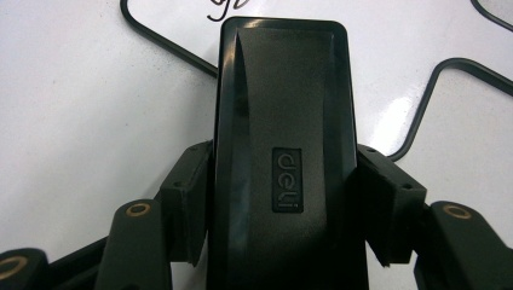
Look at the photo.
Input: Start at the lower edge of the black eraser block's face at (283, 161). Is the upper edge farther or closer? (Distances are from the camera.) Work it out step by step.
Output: Normal (right, down, forward): (0.03, -0.23, -0.97)
Result: Farther.
